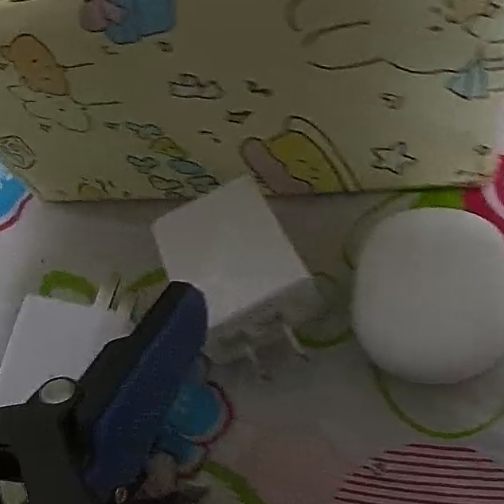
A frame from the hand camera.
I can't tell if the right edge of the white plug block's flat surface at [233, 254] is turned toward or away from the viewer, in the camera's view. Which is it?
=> toward
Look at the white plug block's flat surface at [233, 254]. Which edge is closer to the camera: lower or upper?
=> lower
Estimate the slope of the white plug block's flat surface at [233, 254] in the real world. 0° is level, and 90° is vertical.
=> 0°
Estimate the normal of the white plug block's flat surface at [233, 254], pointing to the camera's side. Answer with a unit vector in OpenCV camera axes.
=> [-0.29, -0.50, -0.82]
